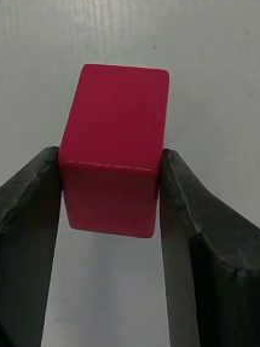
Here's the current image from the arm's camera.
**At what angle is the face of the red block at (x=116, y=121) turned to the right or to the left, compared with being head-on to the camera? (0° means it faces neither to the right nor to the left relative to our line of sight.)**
3° left

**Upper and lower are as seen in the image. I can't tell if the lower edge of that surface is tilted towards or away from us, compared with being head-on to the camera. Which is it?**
towards

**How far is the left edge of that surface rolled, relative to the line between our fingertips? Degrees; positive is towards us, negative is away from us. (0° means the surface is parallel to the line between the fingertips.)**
-1

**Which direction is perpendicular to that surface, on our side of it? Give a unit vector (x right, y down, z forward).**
(-0.01, -0.52, -0.86)

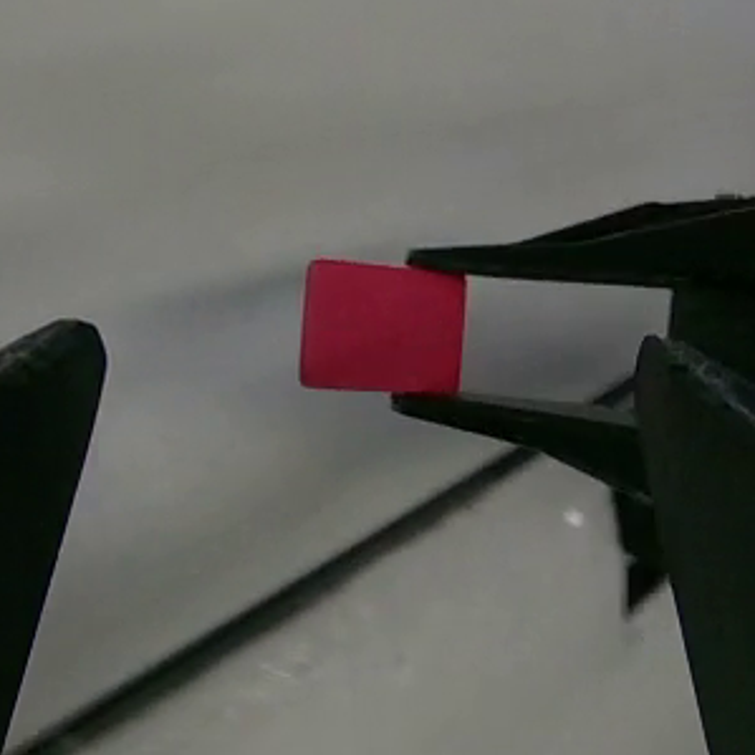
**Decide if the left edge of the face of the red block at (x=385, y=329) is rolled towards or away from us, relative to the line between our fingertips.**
towards

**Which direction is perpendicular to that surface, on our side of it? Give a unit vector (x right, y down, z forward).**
(0.37, 0.13, -0.92)

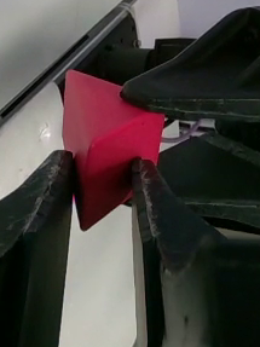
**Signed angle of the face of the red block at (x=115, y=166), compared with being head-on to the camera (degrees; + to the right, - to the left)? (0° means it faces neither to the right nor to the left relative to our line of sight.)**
47

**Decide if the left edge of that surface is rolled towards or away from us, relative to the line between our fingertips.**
towards

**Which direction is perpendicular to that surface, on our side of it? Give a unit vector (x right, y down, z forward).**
(0.70, 0.36, -0.62)

